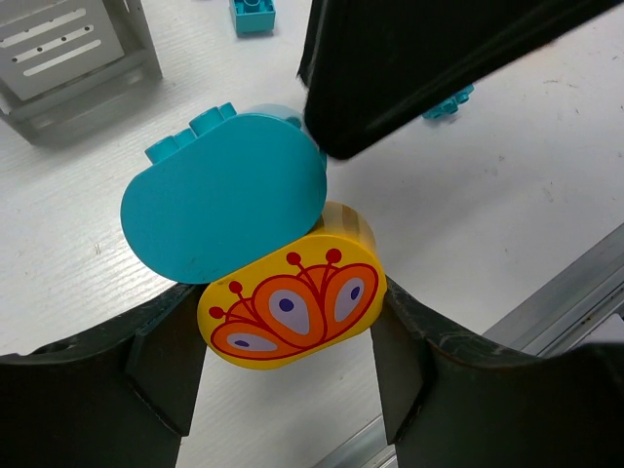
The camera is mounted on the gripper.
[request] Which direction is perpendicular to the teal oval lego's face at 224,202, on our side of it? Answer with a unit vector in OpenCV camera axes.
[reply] [0.01, 0.40, -0.92]
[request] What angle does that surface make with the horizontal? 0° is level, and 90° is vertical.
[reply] 37 degrees
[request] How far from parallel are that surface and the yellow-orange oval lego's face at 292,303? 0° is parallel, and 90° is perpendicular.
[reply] 4 degrees
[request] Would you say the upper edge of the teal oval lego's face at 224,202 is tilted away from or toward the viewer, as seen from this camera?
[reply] toward
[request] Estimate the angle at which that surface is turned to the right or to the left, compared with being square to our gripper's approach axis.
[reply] 0 degrees
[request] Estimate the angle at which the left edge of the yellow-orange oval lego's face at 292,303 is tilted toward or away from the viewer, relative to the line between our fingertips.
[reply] toward by 2 degrees
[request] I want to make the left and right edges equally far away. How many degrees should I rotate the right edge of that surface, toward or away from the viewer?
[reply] 0 degrees
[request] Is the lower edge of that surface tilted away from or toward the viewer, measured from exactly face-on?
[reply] away
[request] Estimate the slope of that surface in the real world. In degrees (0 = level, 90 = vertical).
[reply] 40 degrees
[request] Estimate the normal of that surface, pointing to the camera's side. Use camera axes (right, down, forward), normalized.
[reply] [0.04, 0.45, -0.89]
